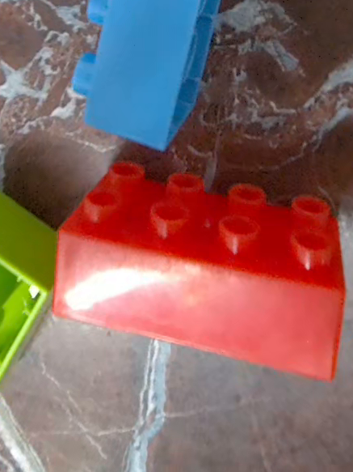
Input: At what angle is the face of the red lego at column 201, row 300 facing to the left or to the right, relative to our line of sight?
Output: Left by 12°
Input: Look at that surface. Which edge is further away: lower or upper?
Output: Lower
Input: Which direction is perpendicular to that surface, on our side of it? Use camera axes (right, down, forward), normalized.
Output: (-0.22, 0.47, -0.85)
